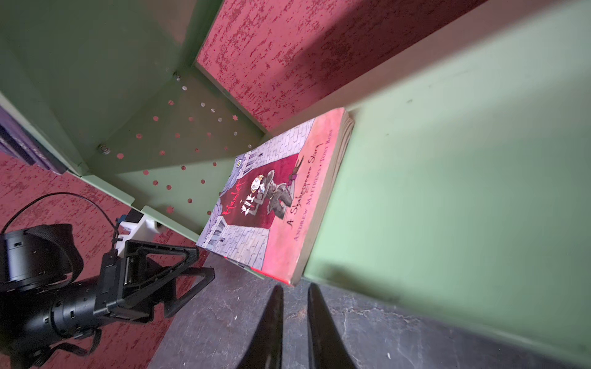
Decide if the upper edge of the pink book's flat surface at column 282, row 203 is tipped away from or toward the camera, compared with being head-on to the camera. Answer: Away.
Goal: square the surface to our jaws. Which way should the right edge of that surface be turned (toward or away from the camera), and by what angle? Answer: Turn it away from the camera by 45 degrees.
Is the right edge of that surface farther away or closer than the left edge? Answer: Closer.
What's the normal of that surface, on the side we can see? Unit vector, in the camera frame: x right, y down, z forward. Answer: (-0.70, -0.51, -0.51)
